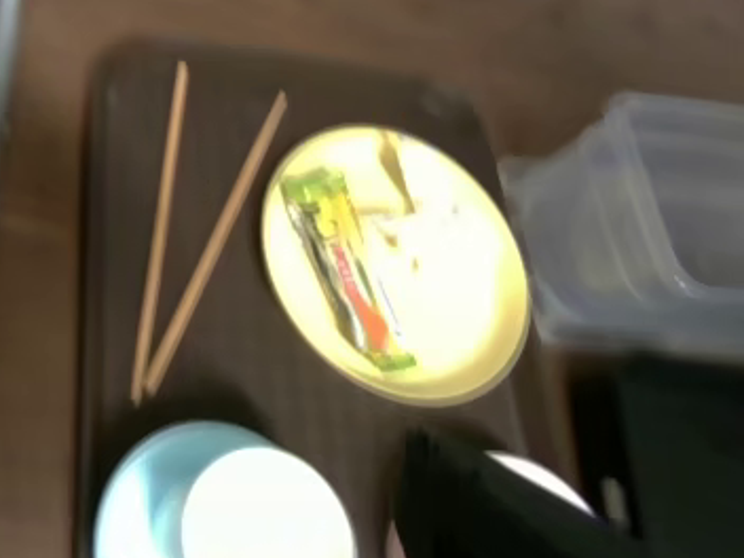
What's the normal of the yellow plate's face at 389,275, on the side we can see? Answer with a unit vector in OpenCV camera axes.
x=0.50, y=-0.32, z=-0.80
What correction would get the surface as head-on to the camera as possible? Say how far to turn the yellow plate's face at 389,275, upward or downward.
Turn it down by 23 degrees
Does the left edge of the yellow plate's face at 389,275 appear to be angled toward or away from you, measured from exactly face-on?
Toward
